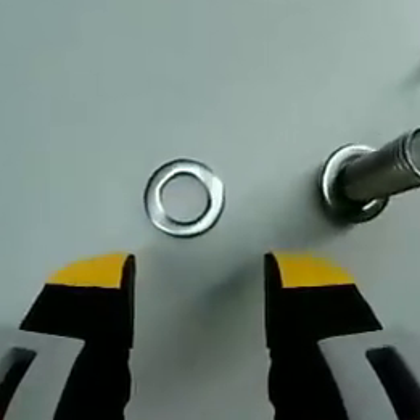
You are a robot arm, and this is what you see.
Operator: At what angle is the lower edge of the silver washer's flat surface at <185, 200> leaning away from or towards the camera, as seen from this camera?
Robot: 7° towards
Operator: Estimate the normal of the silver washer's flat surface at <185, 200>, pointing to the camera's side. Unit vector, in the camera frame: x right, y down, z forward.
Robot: [0.05, -0.09, -0.99]
